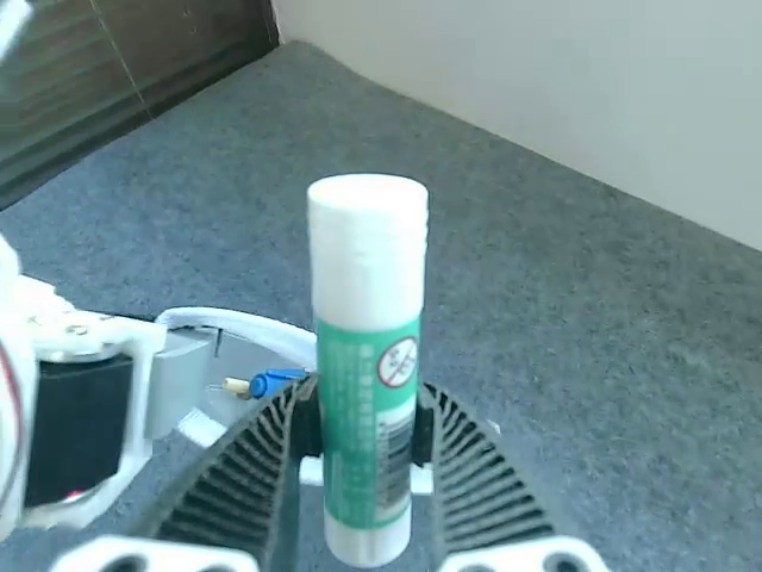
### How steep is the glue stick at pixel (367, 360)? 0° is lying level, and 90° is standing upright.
60 deg

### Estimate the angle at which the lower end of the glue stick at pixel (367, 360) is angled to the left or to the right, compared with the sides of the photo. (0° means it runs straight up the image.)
2 deg to the left

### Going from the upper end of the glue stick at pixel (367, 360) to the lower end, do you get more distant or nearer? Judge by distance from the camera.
More distant

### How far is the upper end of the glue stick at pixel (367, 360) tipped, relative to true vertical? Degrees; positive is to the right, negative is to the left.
17

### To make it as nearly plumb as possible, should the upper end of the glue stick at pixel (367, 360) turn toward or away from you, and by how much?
Turn it 26 deg toward me

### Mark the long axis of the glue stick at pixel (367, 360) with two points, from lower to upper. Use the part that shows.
(362, 567) and (372, 174)

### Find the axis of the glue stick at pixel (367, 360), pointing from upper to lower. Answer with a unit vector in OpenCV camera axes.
[-0.03, 0.92, 0.40]

